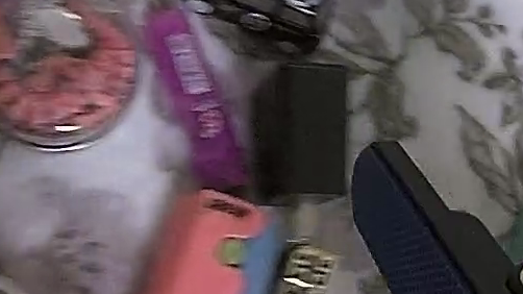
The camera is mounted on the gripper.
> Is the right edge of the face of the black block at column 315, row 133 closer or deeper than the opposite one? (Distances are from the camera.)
deeper
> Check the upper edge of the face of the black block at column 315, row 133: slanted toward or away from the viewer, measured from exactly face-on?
away
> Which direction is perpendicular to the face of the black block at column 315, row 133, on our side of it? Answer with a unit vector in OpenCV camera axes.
x=0.32, y=-0.15, z=-0.93
